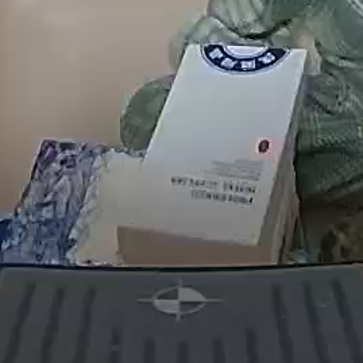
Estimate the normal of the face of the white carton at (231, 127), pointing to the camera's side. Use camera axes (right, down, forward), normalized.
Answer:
(-0.15, -0.55, -0.82)
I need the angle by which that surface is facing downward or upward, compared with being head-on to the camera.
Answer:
37 degrees up.
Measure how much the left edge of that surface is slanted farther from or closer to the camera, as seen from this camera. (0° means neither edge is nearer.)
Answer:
8 degrees farther.
